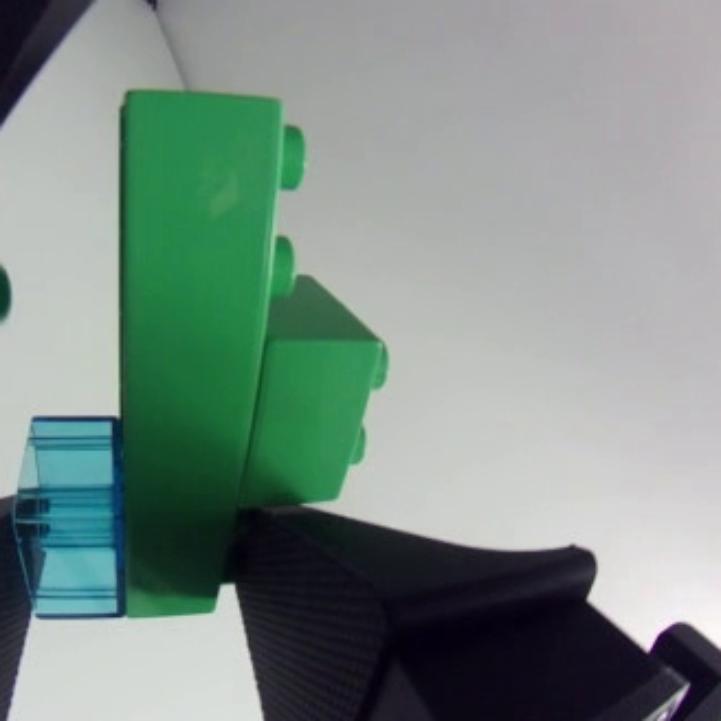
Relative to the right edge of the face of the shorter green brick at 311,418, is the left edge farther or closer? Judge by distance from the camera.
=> Closer
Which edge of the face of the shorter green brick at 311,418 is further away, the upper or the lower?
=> The lower edge
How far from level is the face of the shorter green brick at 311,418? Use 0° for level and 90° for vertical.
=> 68°
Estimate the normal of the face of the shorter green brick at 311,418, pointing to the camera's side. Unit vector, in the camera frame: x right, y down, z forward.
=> (0.39, 0.44, -0.81)
